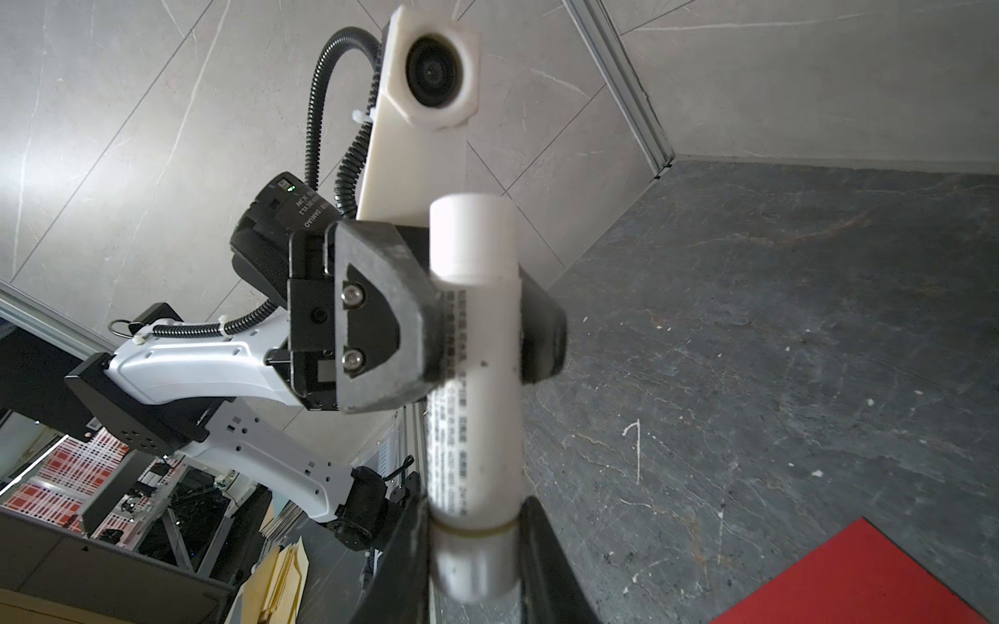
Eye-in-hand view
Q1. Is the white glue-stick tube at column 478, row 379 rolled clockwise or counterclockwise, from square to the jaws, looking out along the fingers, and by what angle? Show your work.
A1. Ends: upper column 482, row 193; lower column 474, row 602
Axis, lower to upper (right, down, forward): x=0.02, y=-1.00, z=0.03
Fingers: x=-0.07, y=-0.45, z=0.89
Result: Clockwise by 1°.

